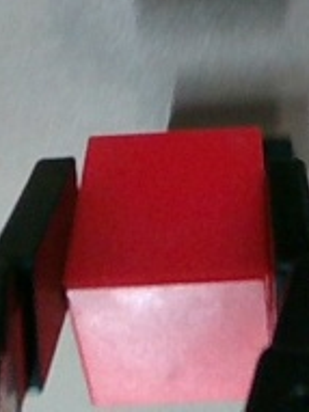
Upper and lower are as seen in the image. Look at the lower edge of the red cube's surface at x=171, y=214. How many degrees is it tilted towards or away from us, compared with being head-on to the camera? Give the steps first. Normal (right, down, forward): [-0.10, -0.68, -0.73]
Result: 42 degrees towards us
